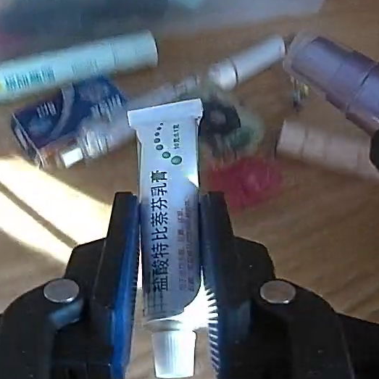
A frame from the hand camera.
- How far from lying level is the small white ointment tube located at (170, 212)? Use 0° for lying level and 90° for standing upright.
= 3°
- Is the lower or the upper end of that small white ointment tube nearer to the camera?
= Lower
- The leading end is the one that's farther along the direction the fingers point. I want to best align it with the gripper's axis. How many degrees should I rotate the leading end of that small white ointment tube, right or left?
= Turn it right by 1°
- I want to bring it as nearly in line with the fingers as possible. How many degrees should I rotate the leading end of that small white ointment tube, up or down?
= Turn it down by 33°
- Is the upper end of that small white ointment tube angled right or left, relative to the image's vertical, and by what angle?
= Left by 1°
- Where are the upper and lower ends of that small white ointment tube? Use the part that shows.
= (168, 98) and (172, 324)
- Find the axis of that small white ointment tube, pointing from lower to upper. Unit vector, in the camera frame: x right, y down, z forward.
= [-0.04, -0.87, 0.50]
